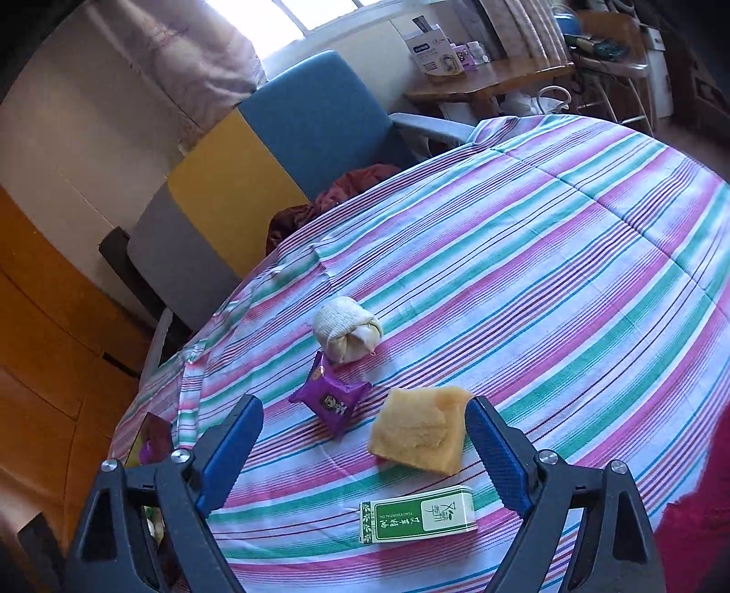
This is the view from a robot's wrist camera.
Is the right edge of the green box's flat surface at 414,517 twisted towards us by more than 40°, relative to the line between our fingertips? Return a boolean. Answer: false
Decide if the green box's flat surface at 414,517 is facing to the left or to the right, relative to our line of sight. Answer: left
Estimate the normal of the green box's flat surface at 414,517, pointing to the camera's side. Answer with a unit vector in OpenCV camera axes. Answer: (-0.51, -0.63, -0.59)
